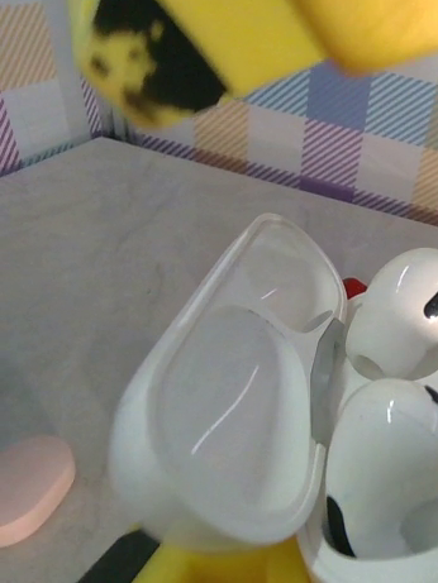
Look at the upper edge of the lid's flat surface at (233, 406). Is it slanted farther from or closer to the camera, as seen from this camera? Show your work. Normal (right, down, forward): (0.54, -0.66, -0.52)
Result: Farther
